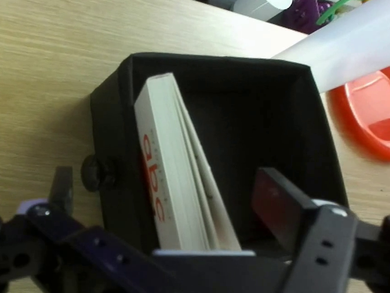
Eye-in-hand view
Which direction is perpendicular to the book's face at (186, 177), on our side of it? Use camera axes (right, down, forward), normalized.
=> (0.26, -0.12, -0.96)
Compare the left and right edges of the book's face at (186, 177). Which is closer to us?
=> left
